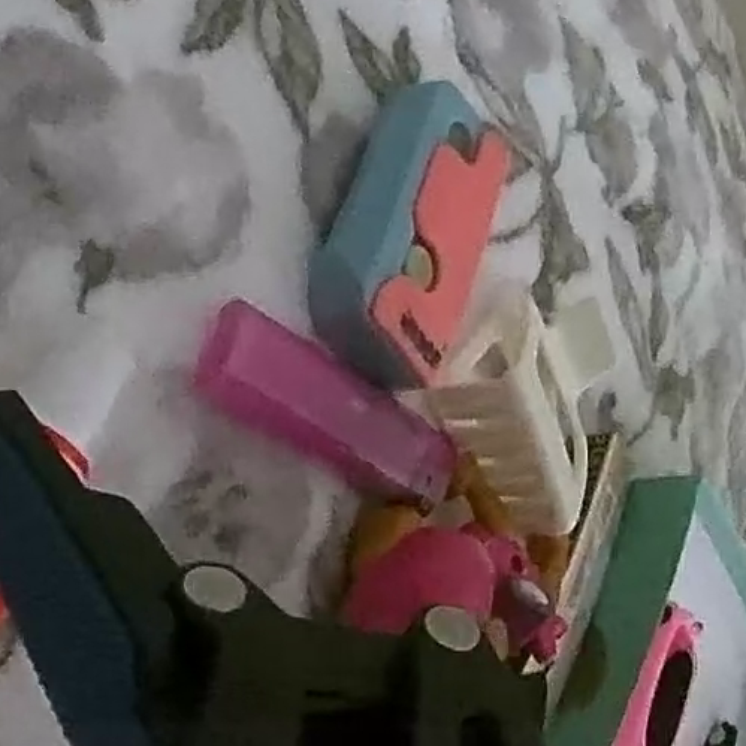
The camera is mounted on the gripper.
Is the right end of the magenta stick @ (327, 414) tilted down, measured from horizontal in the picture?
yes
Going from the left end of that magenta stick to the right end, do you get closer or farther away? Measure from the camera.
farther away
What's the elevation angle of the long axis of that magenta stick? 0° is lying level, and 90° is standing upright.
0 degrees
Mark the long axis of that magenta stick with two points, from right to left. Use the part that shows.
(447, 491) and (203, 338)
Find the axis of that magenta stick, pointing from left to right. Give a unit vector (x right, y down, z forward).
x=0.63, y=0.40, z=0.66
